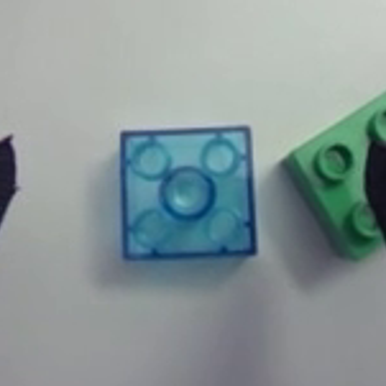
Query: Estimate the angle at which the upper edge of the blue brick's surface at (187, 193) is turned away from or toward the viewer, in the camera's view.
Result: 1 deg away
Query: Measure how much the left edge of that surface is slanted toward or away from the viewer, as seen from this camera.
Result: 1 deg away
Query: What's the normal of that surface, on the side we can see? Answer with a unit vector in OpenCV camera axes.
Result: [-0.01, -0.02, -1.00]
